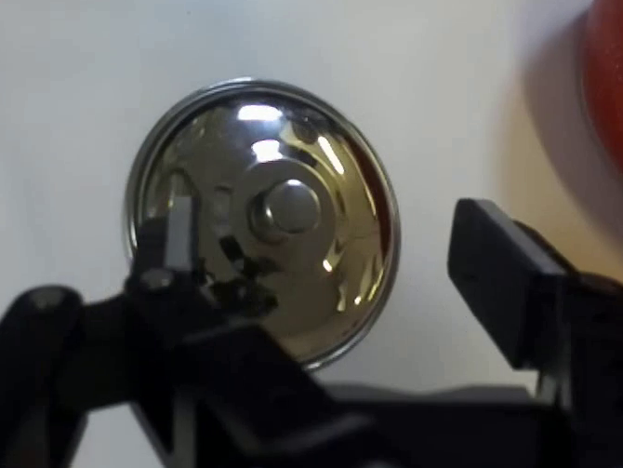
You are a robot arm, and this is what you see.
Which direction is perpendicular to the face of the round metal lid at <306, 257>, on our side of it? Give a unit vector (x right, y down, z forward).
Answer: [0.34, -0.02, -0.94]
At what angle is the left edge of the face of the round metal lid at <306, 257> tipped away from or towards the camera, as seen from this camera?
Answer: Towards by 19°
